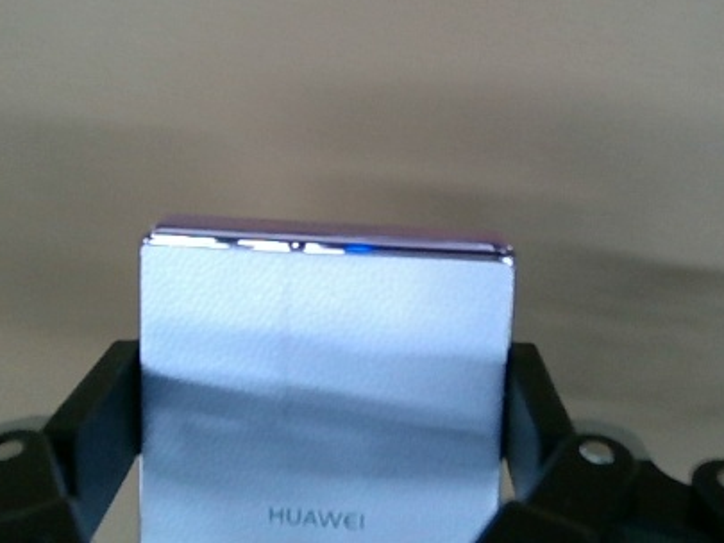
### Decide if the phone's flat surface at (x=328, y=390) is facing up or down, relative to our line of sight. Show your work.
Normal (right, down, forward): x=-0.04, y=0.29, z=-0.95
Result: down

